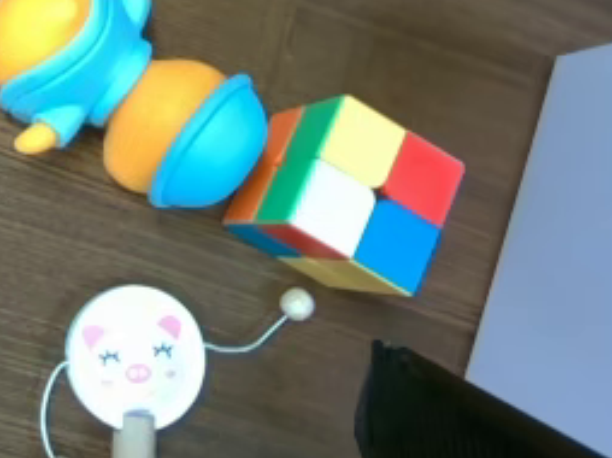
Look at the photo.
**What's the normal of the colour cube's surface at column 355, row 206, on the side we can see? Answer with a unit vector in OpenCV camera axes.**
x=0.50, y=-0.01, z=-0.87

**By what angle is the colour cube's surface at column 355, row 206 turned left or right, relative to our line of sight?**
Right by 33 degrees

